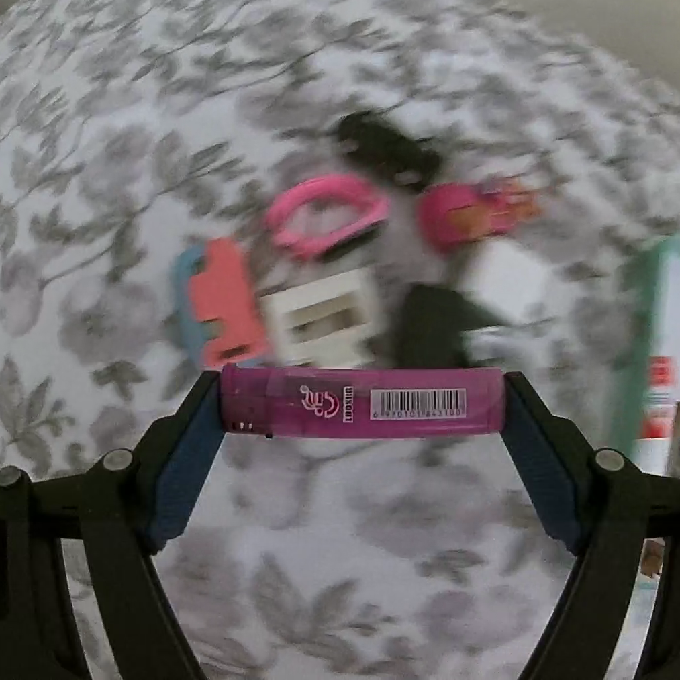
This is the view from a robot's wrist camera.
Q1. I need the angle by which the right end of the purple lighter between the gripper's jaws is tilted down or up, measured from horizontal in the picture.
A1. down by 1°

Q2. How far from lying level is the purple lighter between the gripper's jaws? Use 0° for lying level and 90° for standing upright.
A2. 3°

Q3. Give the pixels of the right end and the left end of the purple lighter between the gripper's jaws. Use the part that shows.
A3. (504, 402) and (218, 396)

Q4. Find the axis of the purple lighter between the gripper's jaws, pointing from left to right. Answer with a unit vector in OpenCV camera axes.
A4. x=1.00, y=0.03, z=-0.03

